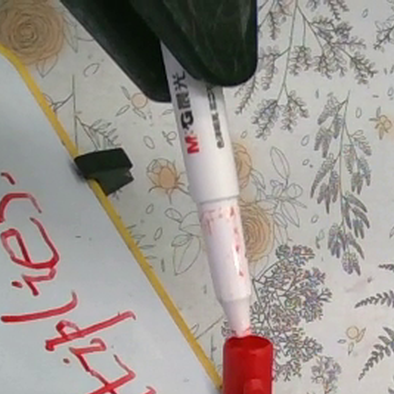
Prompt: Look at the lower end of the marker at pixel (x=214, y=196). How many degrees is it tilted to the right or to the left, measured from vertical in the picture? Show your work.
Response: Ends: lower (x=242, y=335); upper (x=183, y=42)
Result: to the right by 11°

